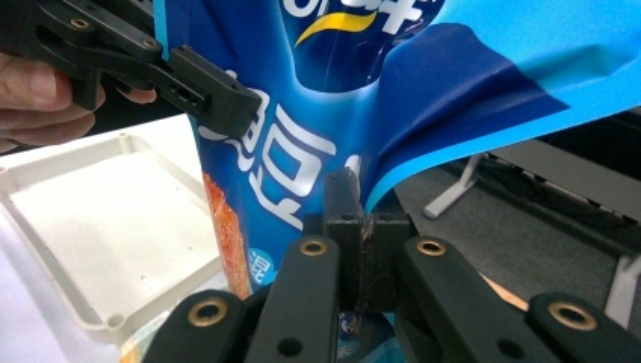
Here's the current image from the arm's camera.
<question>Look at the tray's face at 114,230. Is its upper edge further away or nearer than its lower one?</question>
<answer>further away</answer>
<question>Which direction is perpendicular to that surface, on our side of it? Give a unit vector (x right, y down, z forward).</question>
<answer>x=0.13, y=-0.79, z=-0.60</answer>
